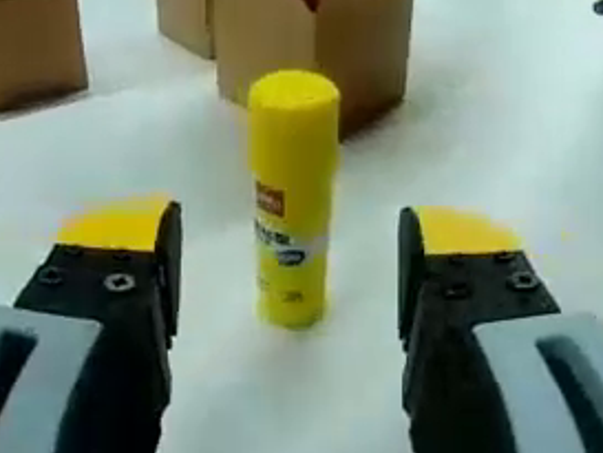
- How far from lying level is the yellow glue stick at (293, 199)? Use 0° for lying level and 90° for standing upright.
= 87 degrees
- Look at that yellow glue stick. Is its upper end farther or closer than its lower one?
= closer
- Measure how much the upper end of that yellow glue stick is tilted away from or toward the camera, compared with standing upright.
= 3 degrees away from the camera
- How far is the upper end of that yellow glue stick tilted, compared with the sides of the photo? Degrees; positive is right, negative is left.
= 1
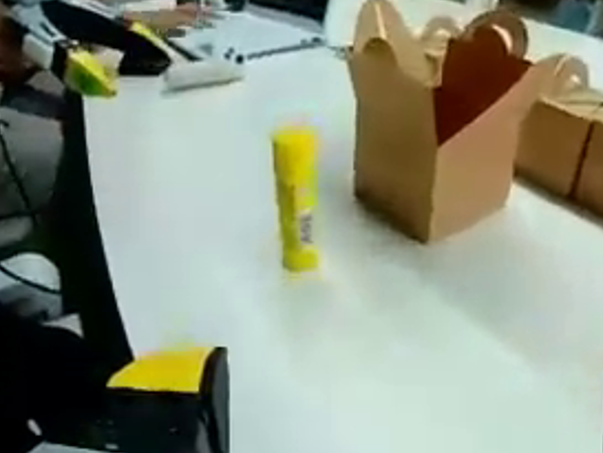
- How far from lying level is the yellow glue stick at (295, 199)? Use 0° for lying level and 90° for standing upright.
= 89 degrees
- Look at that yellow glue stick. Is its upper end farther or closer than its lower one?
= closer
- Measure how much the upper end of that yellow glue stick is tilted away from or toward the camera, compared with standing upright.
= 1 degree away from the camera
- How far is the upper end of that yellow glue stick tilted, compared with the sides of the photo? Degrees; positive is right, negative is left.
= -3
